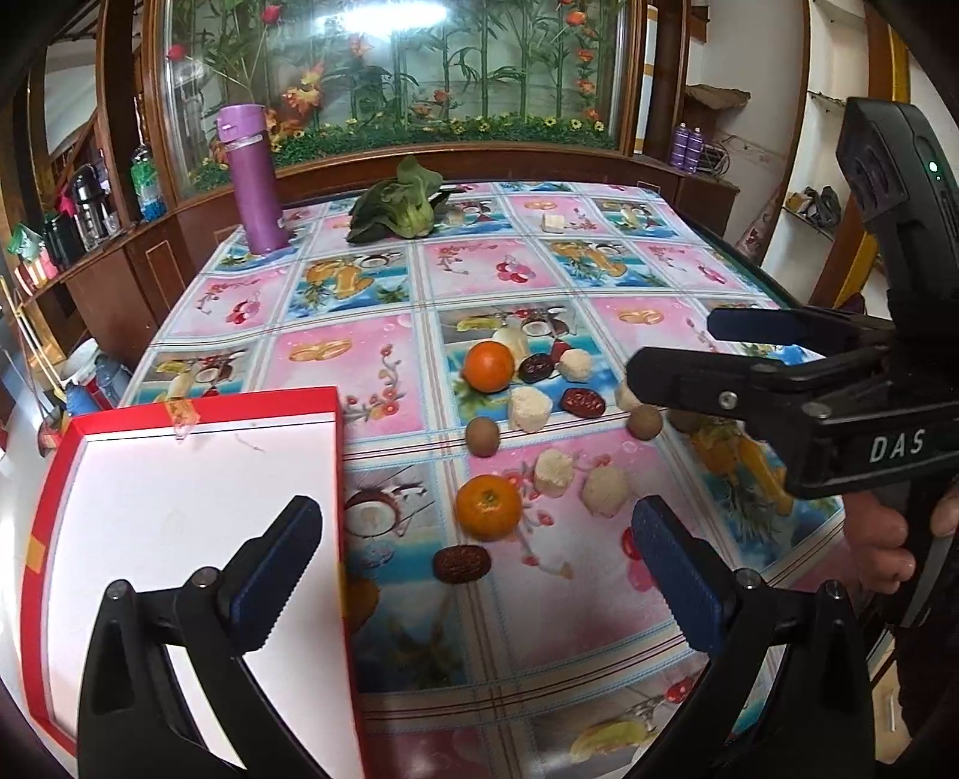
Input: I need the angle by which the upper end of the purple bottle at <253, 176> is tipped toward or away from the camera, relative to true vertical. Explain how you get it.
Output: Ends: upper <241, 101>; lower <270, 251>
Axis, lower to upper (right, down, forward): [0.04, -0.68, -0.73]
Up: [0.03, -0.69, -0.72]
Result: 1° toward the camera
